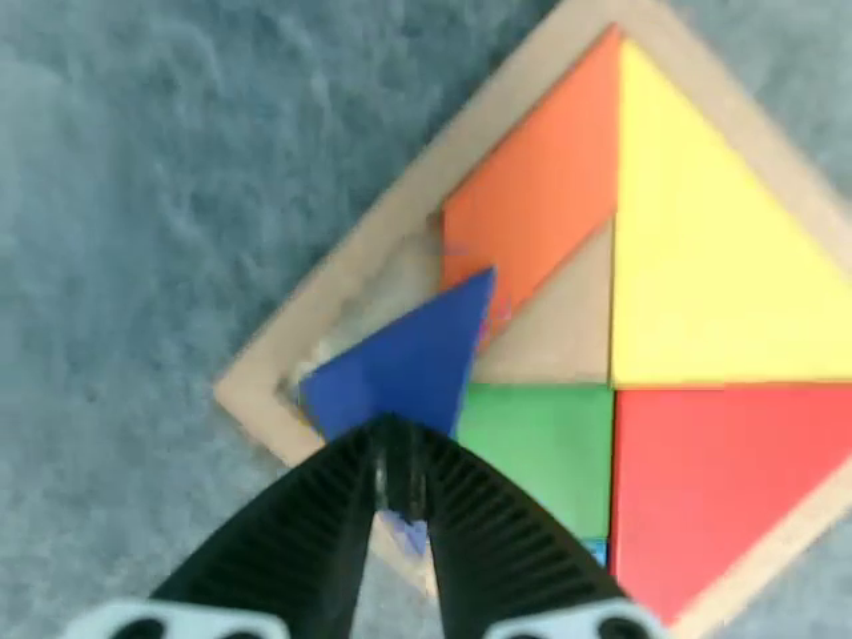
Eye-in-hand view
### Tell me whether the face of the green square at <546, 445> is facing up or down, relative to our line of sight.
Down

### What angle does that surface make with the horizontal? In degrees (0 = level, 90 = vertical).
0°

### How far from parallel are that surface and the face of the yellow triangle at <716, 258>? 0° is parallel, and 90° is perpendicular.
1°

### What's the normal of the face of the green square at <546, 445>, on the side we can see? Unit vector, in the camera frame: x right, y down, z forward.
x=0.00, y=0.15, z=-0.99

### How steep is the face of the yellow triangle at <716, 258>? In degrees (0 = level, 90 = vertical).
1°

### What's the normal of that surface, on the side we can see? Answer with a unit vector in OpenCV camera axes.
x=0.00, y=0.13, z=-0.99

